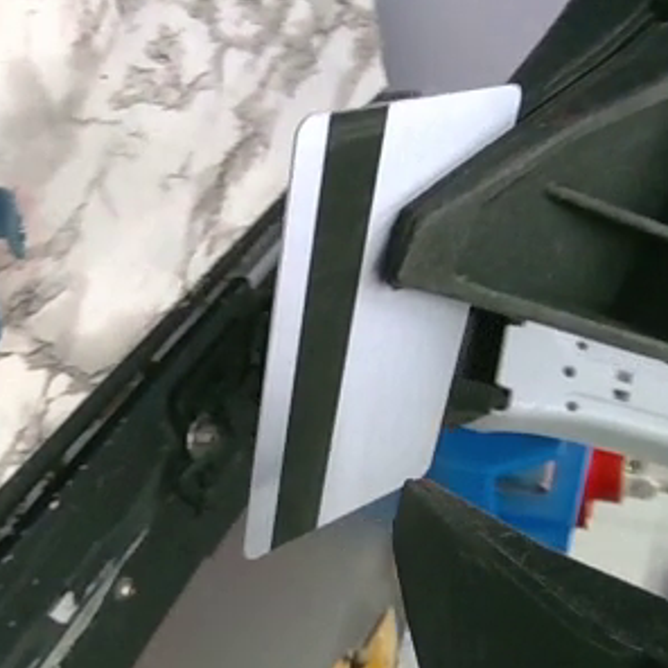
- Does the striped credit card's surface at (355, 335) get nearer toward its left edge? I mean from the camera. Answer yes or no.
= yes
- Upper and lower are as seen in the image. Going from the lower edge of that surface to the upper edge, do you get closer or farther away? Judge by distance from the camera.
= closer
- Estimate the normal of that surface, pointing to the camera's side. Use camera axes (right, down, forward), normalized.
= (0.66, 0.42, -0.62)
